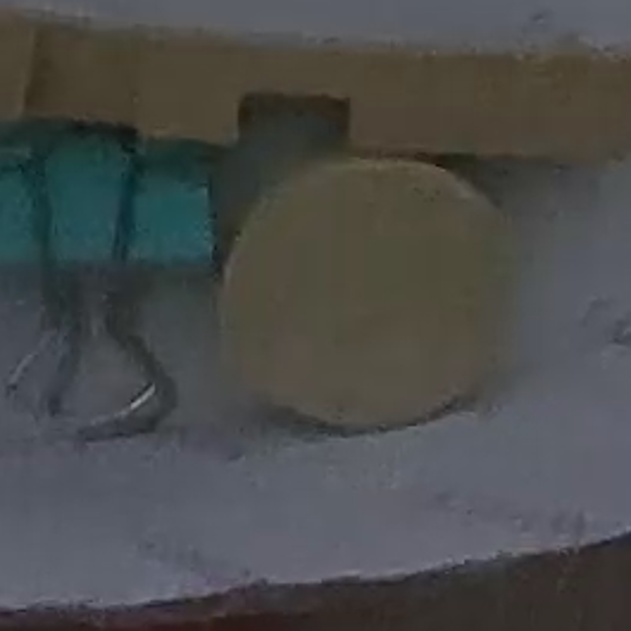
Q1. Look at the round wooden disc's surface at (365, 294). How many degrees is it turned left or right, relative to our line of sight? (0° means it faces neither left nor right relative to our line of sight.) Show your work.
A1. Normal (right, down, forward): [0.11, 0.28, -0.96]
Result: Right by 8°.

